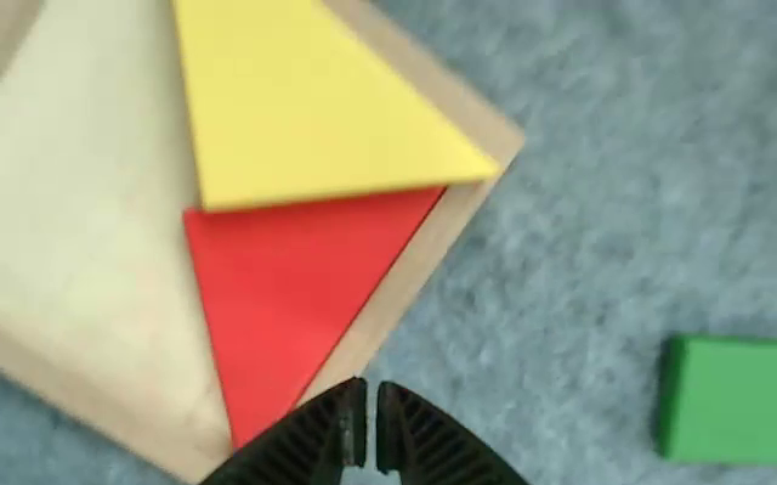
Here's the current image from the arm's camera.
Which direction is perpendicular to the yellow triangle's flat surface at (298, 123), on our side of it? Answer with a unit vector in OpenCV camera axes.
[0.04, 0.02, -1.00]
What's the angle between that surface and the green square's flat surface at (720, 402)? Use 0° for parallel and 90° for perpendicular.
3 degrees
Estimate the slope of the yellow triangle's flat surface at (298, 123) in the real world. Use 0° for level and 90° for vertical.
4 degrees
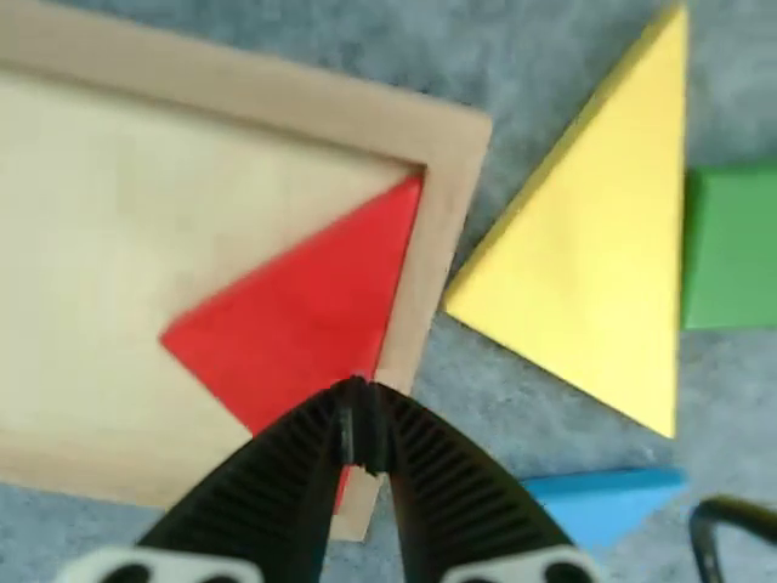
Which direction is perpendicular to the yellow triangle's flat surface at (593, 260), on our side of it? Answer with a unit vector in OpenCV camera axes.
[-0.05, 0.49, -0.87]
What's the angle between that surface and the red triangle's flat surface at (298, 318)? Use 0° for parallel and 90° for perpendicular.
1 degree
